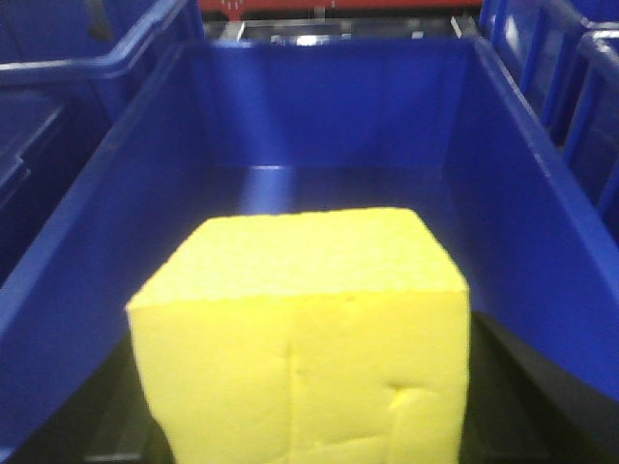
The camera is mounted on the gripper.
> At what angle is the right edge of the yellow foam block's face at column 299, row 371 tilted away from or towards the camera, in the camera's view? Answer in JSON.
{"direction": "away", "degrees": 2}
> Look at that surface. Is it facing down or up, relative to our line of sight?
down
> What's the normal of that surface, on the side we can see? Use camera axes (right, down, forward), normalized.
(0.05, 0.30, -0.95)
